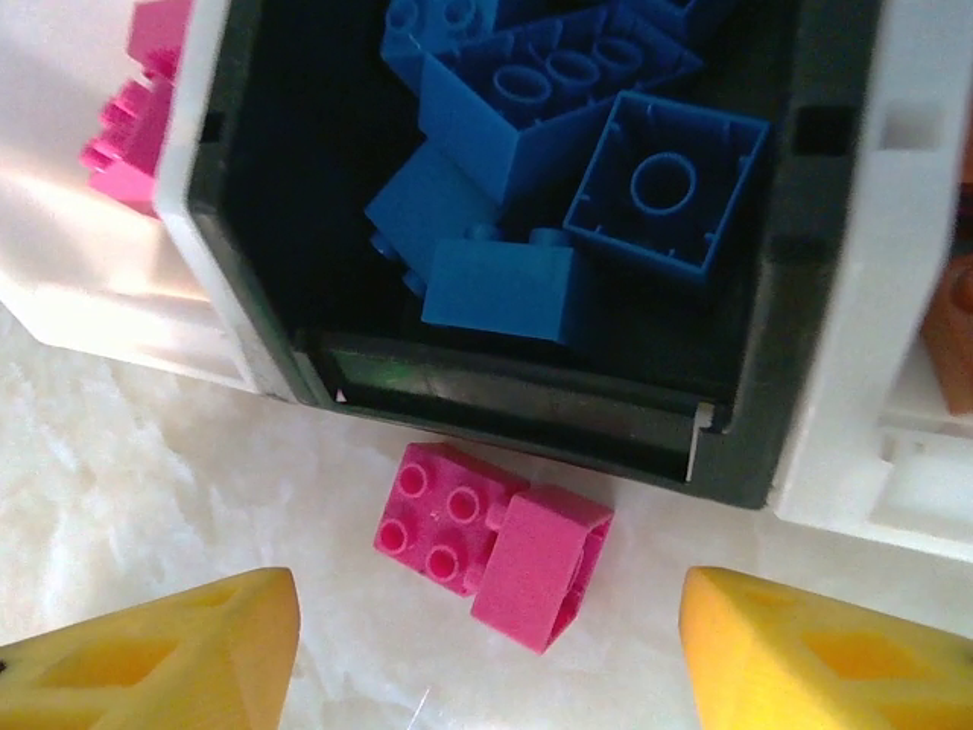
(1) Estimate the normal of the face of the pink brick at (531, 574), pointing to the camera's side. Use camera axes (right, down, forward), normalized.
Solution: (-0.40, -0.13, -0.91)
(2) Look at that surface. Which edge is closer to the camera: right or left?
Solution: The right edge.
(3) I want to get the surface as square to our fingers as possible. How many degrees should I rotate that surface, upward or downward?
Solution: Turn it downward by 33 degrees.
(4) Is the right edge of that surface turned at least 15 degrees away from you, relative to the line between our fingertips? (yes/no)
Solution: No.
